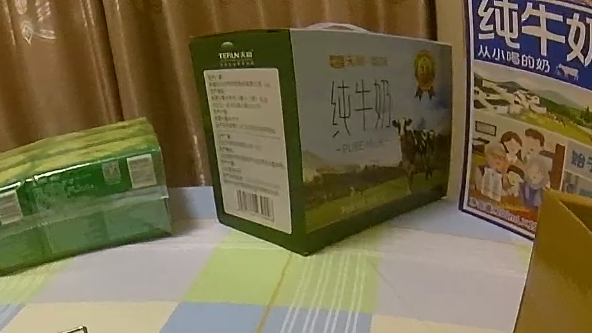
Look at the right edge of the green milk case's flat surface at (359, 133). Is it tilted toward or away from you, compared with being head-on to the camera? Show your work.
Normal (right, down, forward): x=0.73, y=0.15, z=-0.67
Result: Away from me.

